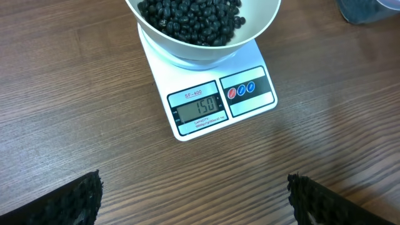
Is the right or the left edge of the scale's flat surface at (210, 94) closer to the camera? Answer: Left.
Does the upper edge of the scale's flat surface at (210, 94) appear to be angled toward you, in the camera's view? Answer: No.
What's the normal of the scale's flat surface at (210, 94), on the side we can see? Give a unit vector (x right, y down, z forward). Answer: [0.18, -0.09, -0.98]
